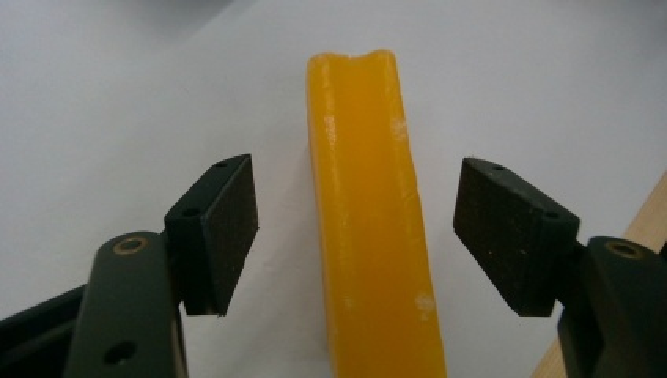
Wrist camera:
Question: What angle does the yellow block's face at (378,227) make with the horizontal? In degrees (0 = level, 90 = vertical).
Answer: 2°.

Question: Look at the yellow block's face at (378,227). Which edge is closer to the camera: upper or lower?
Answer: The lower edge.

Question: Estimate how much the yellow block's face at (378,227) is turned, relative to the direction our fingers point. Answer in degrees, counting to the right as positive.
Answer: 4

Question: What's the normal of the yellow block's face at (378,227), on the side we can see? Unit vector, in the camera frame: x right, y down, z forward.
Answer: [0.06, -0.28, -0.96]

